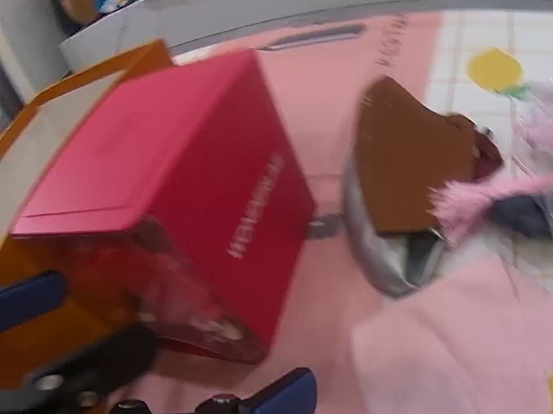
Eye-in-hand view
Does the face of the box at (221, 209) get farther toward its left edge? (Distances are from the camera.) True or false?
False
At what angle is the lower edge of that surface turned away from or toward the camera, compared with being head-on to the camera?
0 deg
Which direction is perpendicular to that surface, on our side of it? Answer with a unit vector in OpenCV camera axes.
x=0.87, y=0.01, z=-0.48
